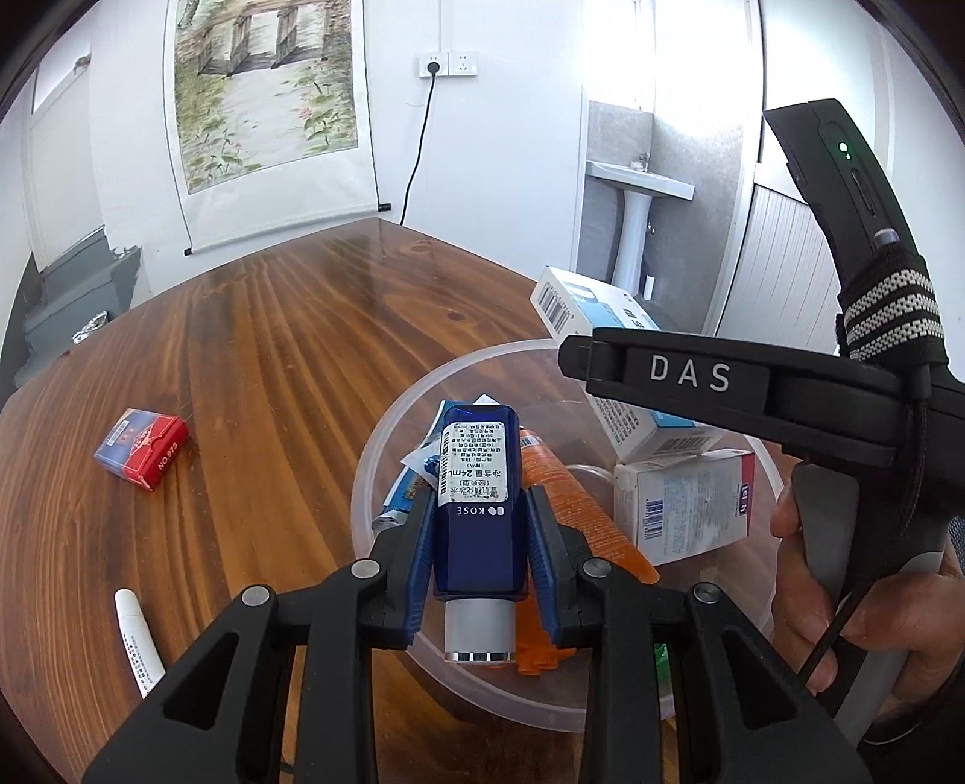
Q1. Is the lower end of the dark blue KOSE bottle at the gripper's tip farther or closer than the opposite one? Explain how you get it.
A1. Ends: lower (476, 662); upper (481, 404)
Axis, upper to lower (right, down, forward): (-0.01, 0.80, -0.59)
Result: Closer

